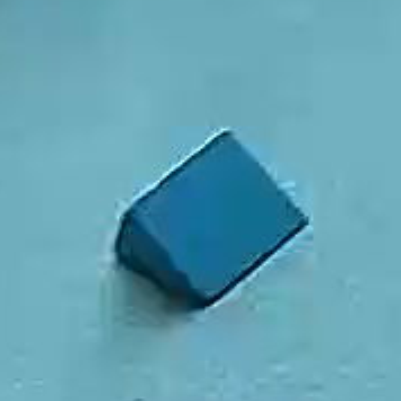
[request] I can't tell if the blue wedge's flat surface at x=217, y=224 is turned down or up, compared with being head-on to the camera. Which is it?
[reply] Up.
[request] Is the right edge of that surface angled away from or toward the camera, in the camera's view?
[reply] Away.
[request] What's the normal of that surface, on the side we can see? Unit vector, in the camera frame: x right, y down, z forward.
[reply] (0.16, -0.35, -0.92)
